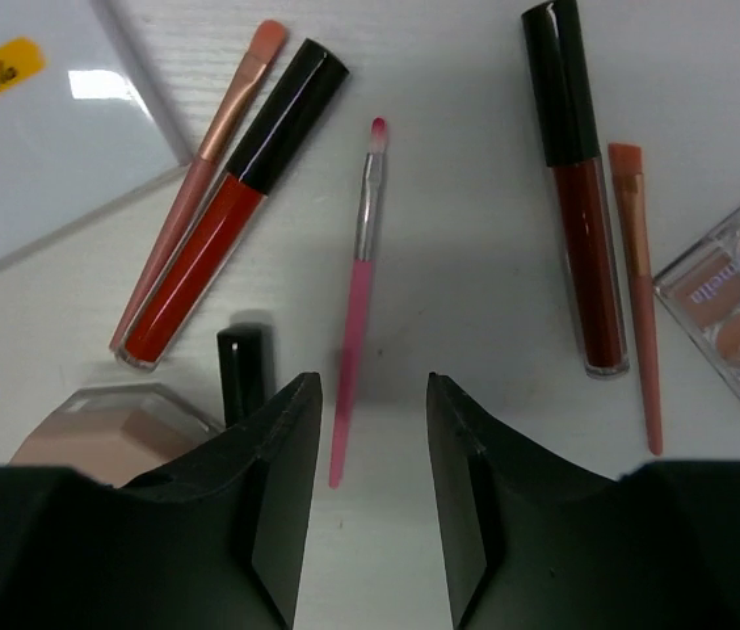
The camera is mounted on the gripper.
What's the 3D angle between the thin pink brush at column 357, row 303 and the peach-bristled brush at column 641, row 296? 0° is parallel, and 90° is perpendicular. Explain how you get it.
Ends: lower column 334, row 487; upper column 380, row 118
Axis, upper to lower (right, down, forward): (-0.13, 0.93, 0.35)
Other ends: upper column 622, row 140; lower column 658, row 454
Other axis, lower to upper: (-0.28, -0.90, -0.34)
Result: 24 degrees

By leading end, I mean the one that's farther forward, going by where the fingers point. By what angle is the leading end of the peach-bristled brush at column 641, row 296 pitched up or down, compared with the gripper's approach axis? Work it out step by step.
Ends: upper column 622, row 140; lower column 658, row 454
Axis, lower to upper (right, down, forward): (-0.28, -0.90, -0.34)
Fingers: (0.01, -0.76, 0.65)
Result: up by 62 degrees

